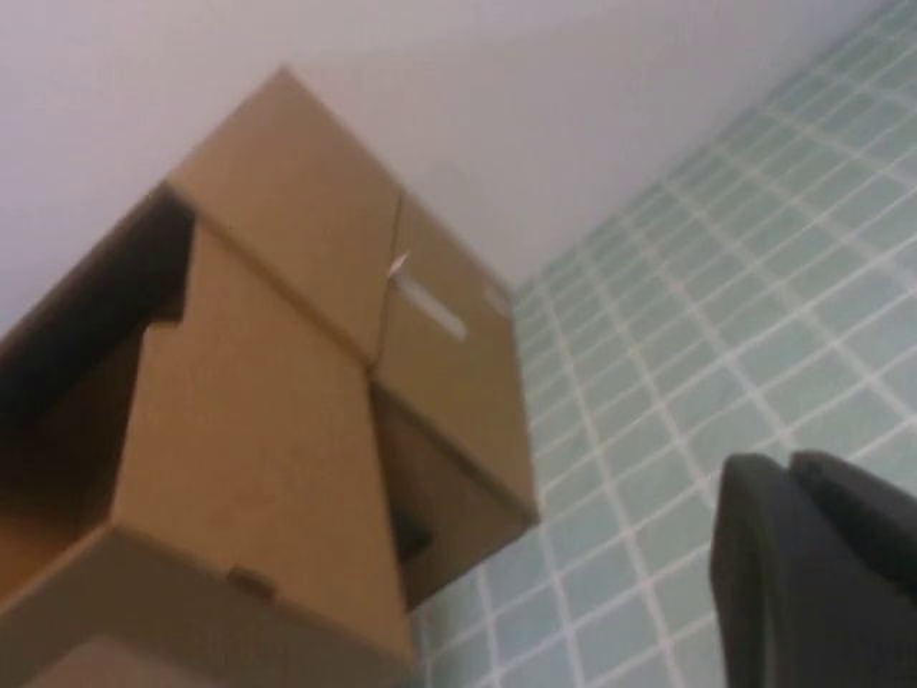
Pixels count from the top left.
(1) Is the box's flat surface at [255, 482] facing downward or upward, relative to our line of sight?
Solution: up
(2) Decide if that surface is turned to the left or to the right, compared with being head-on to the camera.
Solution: right
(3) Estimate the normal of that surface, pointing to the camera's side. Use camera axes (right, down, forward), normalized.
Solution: (0.77, -0.59, -0.27)
